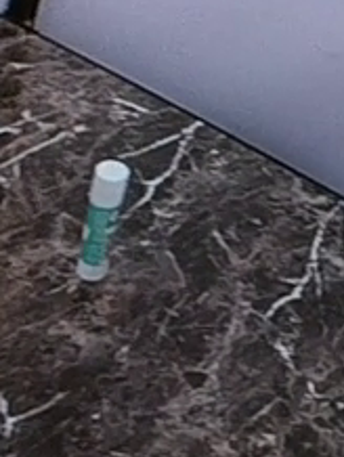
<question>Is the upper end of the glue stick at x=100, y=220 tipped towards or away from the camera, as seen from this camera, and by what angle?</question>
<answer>Towards by 37 degrees</answer>
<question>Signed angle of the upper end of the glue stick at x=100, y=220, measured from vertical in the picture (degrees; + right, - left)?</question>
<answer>13</answer>
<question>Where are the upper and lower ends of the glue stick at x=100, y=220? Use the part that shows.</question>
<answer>x=115, y=160 and x=88, y=281</answer>
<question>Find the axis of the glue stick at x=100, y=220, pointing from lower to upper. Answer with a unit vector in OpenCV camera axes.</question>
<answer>[0.22, -0.77, -0.59]</answer>
